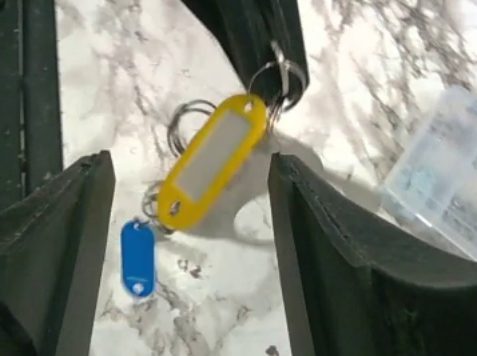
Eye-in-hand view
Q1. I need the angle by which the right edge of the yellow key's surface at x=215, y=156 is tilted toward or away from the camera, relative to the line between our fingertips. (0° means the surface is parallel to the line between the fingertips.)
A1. Toward by 32°

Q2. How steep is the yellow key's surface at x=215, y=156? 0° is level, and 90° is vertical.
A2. 43°

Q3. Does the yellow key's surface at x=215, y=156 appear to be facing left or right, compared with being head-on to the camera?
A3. Left

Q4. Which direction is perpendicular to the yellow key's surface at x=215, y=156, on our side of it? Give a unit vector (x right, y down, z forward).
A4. [-0.50, -0.32, -0.81]

